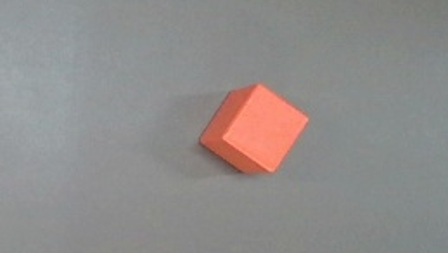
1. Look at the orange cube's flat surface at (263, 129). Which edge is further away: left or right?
Right
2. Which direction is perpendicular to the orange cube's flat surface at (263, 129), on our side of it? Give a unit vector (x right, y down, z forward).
(0.40, -0.03, -0.92)
